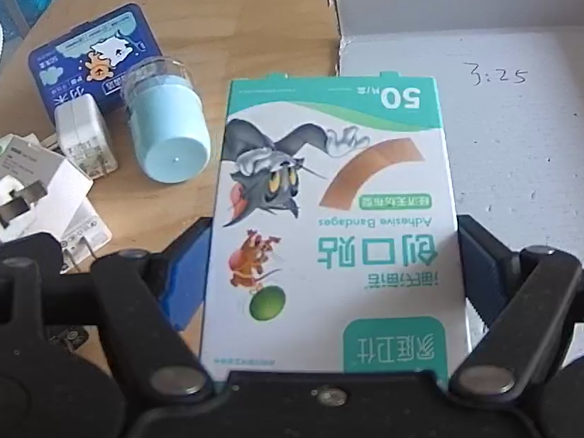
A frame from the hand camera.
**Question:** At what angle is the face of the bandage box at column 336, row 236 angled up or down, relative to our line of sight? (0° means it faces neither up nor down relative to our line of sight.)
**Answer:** 24 deg up.

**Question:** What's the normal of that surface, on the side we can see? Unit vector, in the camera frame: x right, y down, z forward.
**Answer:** x=-0.09, y=-0.44, z=-0.89

